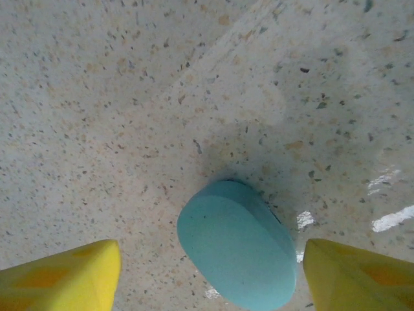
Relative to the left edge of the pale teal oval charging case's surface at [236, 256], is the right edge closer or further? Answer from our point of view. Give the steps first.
Normal (right, down, forward): [-0.38, 0.26, -0.89]
Result: closer
